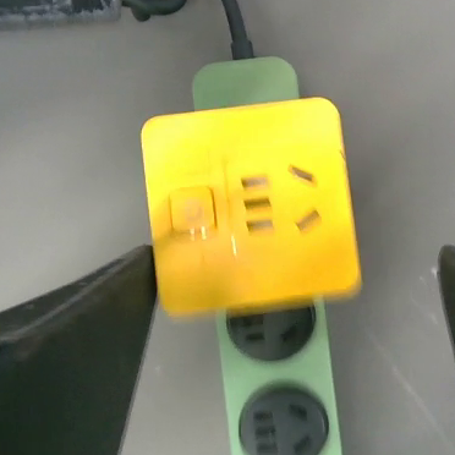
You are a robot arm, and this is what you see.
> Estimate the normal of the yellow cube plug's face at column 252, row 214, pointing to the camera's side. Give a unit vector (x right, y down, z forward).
[-0.12, 0.00, -0.99]
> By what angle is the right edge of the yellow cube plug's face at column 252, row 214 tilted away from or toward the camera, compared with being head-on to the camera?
Toward by 4°.
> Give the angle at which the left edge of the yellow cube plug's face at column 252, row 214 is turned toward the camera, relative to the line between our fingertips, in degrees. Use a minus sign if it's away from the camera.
2
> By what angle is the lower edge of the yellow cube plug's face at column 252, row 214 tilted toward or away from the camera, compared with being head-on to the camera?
Toward by 2°.
